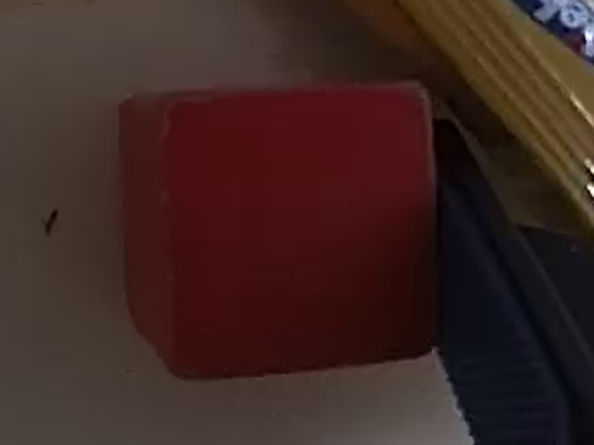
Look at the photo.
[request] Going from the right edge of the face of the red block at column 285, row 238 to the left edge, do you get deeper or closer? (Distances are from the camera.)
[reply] Closer.
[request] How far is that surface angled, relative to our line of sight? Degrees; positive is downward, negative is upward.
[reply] 6
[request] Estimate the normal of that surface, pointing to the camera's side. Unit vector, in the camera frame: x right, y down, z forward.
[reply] [0.22, 0.09, -0.97]
